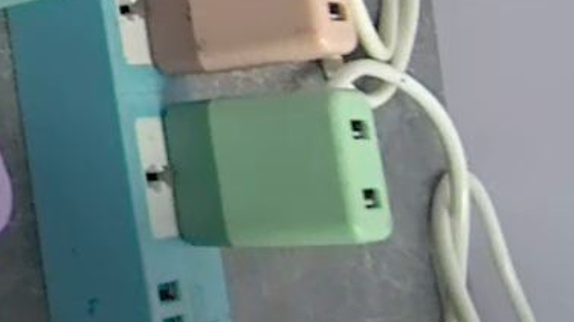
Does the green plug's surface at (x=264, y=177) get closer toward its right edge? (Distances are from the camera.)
Yes
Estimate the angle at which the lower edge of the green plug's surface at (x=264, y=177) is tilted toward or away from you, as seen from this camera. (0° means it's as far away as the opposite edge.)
3° away
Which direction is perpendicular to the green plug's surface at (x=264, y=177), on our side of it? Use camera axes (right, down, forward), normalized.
[-0.33, 0.04, -0.94]
